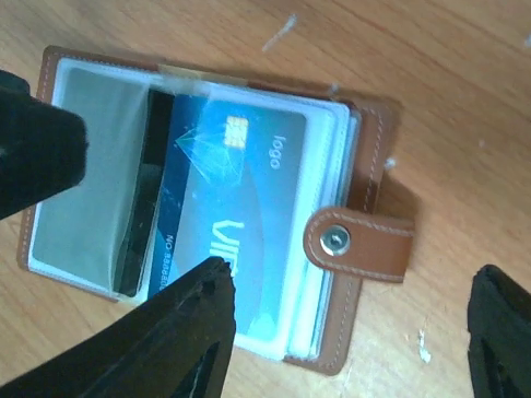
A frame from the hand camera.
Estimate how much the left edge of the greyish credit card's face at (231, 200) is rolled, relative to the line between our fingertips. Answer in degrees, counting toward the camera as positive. -10
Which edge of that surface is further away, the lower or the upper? lower
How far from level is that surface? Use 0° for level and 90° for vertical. 2°
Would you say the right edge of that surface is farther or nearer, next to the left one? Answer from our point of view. nearer
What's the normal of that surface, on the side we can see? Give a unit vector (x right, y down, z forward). (-0.38, 0.15, -0.91)
